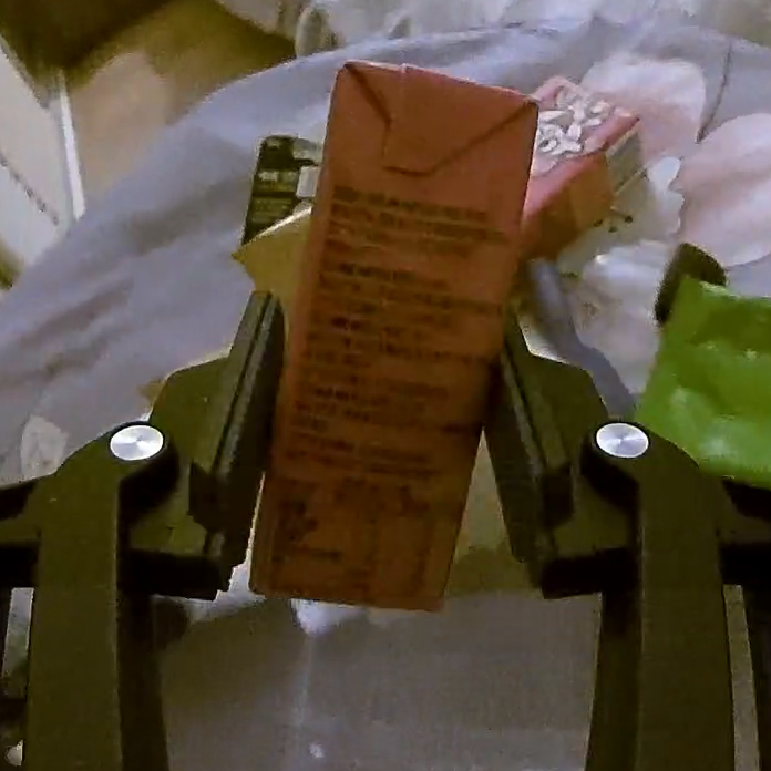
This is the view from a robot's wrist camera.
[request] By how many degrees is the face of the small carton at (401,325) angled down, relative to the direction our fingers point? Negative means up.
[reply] -22
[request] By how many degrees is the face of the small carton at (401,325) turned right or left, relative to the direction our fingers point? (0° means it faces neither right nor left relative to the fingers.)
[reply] 1 degree right.
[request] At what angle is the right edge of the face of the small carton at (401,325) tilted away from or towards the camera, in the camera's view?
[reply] 4 degrees away from the camera.
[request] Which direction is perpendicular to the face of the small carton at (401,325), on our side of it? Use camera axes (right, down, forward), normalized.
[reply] (0.05, 0.21, -0.98)
